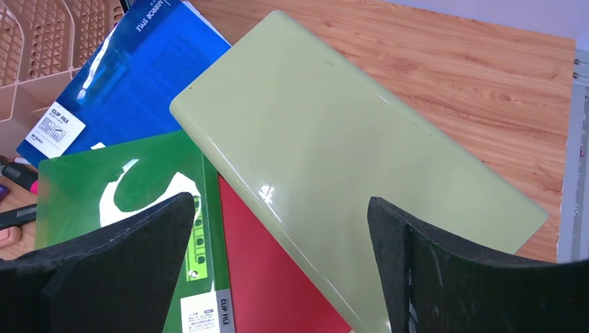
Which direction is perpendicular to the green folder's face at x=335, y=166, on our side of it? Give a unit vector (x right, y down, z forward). [-0.20, -0.25, -0.95]
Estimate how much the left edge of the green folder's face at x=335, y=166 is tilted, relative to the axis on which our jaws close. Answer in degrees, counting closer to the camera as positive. -11
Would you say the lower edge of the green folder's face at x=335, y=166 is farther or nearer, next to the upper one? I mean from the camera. Nearer
